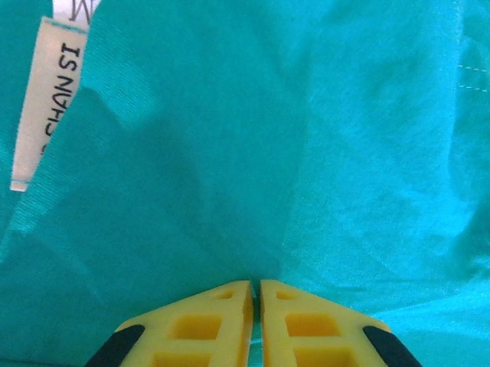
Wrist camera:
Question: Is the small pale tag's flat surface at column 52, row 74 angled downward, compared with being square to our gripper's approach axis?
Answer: No

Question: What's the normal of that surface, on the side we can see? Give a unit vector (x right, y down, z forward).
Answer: [0.31, 0.16, -0.94]

